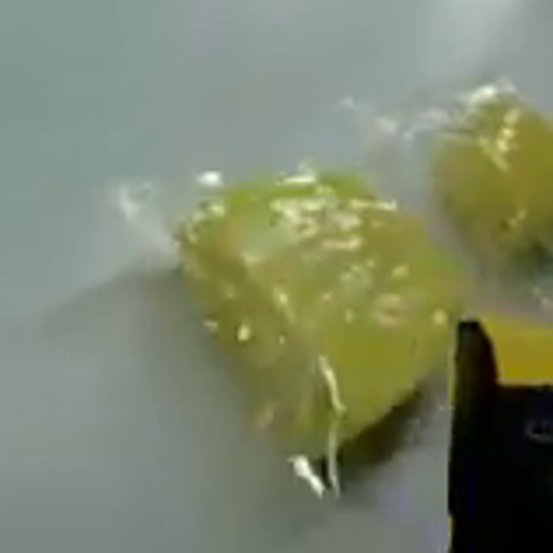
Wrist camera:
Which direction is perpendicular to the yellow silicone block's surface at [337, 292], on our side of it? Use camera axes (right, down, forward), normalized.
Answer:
[0.44, -0.52, -0.73]
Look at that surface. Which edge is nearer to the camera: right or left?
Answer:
left
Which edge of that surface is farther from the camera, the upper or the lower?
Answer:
upper
